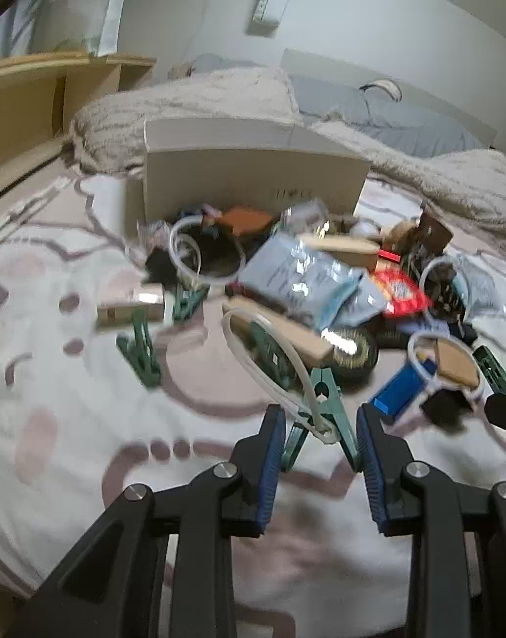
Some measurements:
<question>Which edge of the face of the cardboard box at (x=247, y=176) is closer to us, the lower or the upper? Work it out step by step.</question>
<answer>Normal (right, down, forward): (0.37, 0.67, -0.64)
Result: Upper.</answer>
